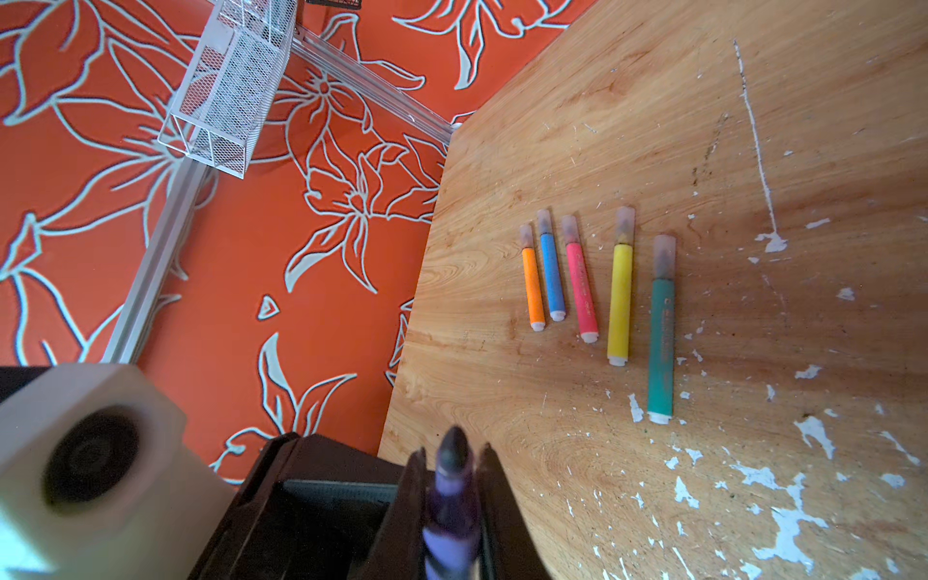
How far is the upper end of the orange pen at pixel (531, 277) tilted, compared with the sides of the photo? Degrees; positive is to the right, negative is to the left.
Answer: -6
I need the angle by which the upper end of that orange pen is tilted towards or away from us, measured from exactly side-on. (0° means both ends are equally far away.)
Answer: Away by 33 deg.
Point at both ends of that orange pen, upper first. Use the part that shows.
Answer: (525, 224) and (537, 331)
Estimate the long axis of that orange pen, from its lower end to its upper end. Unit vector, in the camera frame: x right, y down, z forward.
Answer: [0.01, -0.86, 0.51]
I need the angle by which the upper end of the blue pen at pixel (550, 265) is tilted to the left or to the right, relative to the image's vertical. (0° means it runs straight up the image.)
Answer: Left by 8 deg.
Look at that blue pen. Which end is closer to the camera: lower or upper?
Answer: Lower.
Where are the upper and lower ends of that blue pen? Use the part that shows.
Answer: (543, 209) and (558, 321)
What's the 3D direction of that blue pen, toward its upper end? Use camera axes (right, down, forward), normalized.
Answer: [0.01, -0.87, 0.49]
